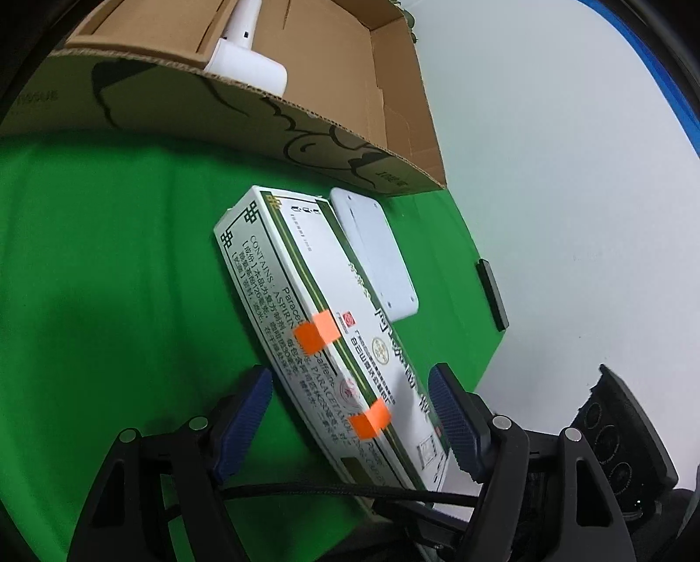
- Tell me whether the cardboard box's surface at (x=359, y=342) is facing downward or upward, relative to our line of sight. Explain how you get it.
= Normal (right, down, forward): (0.74, -0.44, -0.51)
Result: Upward
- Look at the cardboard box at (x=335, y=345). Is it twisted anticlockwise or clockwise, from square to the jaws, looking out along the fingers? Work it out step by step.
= Ends: upper (x=254, y=186); lower (x=425, y=497)
Axis, lower to upper (right, down, forward): (-0.47, -0.88, 0.09)
Fingers: (-0.01, -0.21, 0.98)
Result: Anticlockwise
